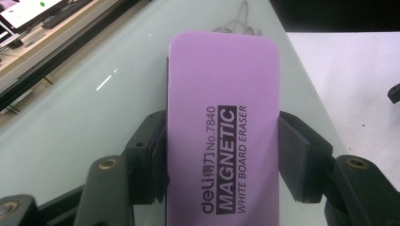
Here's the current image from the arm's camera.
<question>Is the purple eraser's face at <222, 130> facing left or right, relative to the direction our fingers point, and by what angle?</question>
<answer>Right by 8°.</answer>
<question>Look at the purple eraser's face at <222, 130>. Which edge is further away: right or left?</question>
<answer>Right.</answer>
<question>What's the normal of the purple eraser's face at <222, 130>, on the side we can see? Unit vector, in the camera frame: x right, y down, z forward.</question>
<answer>[0.12, -0.09, -0.99]</answer>
